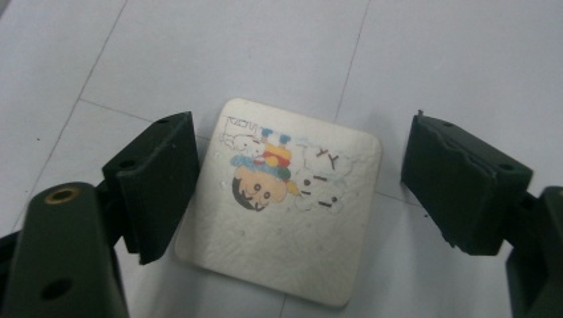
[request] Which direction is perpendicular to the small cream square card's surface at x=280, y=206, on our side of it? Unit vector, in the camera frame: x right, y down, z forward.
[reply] (0.02, -0.20, -0.98)
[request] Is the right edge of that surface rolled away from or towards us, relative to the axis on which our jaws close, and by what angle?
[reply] 1 degree away from us
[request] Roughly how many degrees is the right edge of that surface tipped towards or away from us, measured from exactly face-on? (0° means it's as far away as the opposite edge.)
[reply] 1 degree away from us
